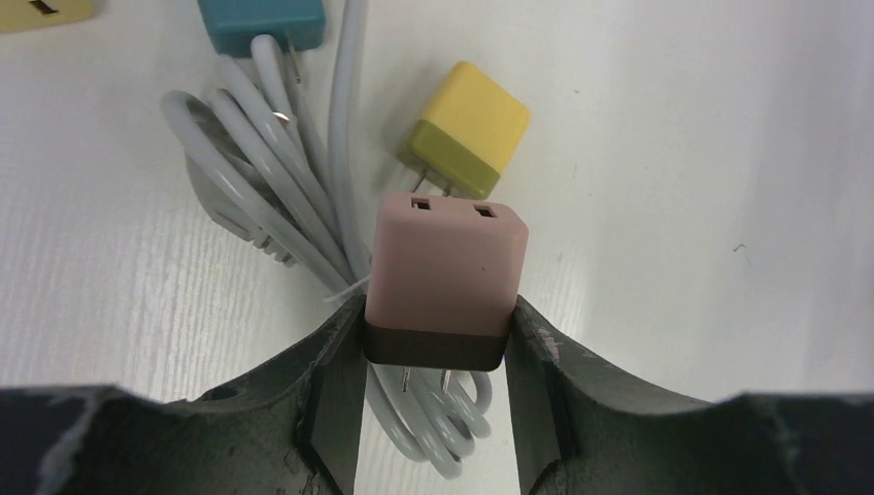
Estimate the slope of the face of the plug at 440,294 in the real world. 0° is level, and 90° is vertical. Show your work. Normal (right, down, forward): (0.07, 0.32, -0.94)
Up: (0.30, 0.03, -0.95)
Result: 22°
